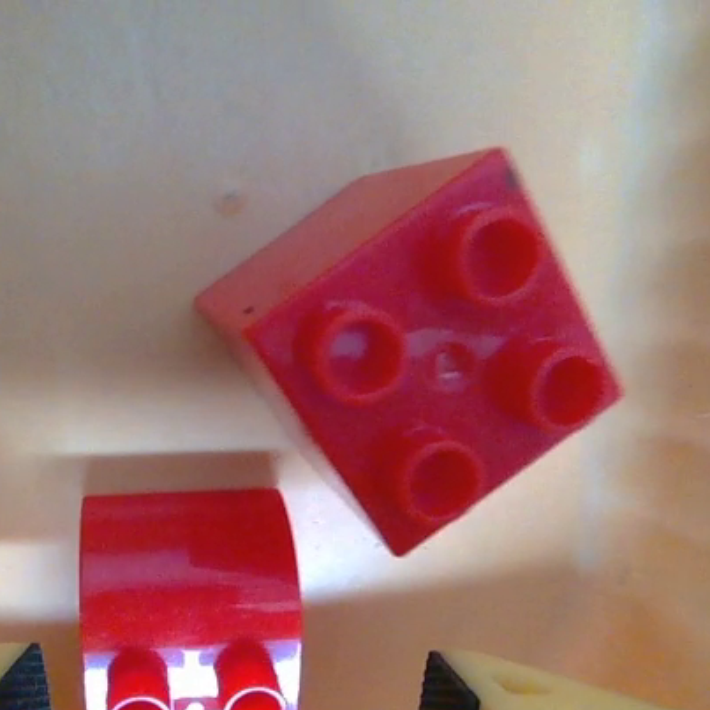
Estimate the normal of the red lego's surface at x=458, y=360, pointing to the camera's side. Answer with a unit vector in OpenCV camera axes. (0.27, 0.17, -0.95)
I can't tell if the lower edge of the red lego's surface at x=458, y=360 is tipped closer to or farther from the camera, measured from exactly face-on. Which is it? farther
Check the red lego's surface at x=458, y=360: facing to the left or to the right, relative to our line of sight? right
